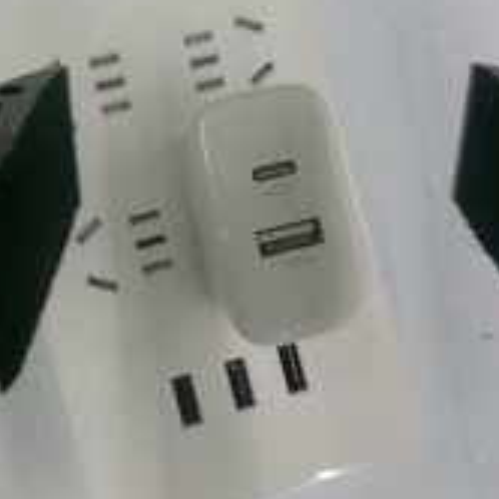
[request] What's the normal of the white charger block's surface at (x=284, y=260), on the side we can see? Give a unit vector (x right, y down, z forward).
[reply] (0.19, 0.09, -0.98)
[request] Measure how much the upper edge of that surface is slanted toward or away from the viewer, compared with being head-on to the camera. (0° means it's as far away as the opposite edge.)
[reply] 6 degrees toward.
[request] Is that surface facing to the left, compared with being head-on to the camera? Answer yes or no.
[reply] No.
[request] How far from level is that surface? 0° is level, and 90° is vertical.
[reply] 3 degrees.
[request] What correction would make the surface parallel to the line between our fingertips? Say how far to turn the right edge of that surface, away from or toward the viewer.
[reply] Turn it 7 degrees toward the viewer.
